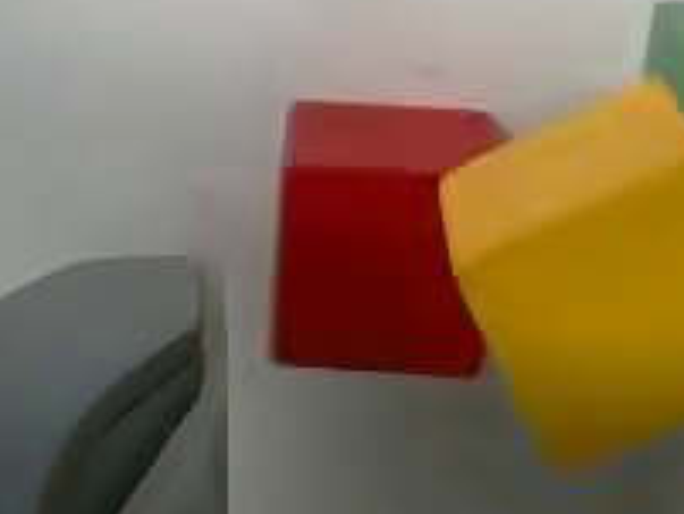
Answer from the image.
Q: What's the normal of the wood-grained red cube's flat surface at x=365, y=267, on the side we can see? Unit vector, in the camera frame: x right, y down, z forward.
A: [-0.04, 0.34, -0.94]
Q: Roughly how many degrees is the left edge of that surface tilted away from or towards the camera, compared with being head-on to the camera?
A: away by 2 deg
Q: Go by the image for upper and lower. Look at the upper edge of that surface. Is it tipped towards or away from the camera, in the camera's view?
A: towards
